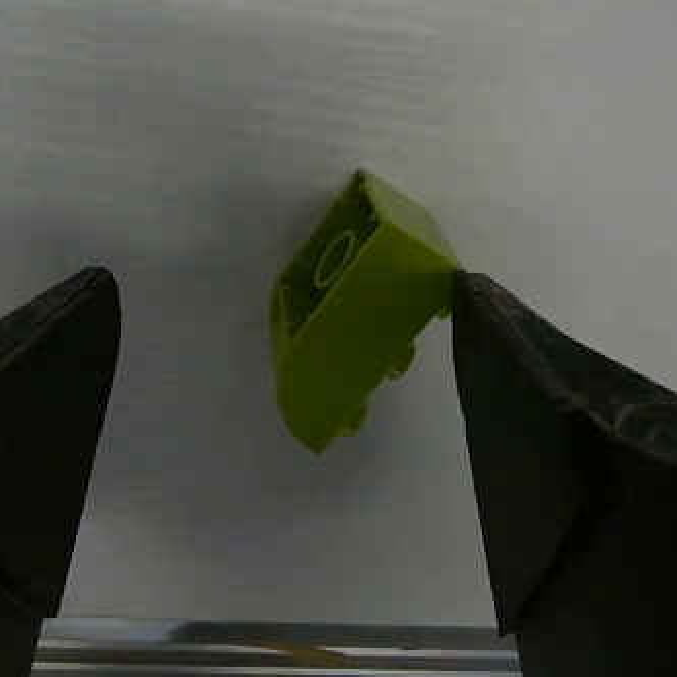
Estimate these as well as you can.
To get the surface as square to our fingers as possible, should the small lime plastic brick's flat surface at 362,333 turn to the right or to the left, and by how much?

Turn it left by 7 deg

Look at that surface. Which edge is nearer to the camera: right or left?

Left

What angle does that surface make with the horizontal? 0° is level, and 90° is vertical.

2 deg

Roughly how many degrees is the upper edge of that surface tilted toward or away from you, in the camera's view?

Toward by 28 deg

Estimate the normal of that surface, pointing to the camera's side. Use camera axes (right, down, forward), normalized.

(0.12, 0.46, -0.88)

